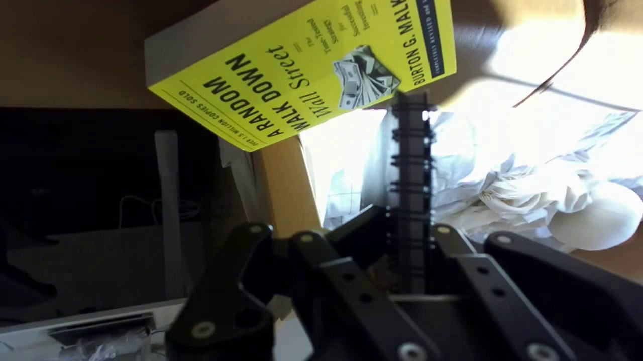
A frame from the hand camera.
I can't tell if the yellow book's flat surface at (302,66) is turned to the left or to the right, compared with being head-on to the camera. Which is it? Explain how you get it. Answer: Normal (right, down, forward): [0.22, 0.88, -0.42]
Result: To the right.
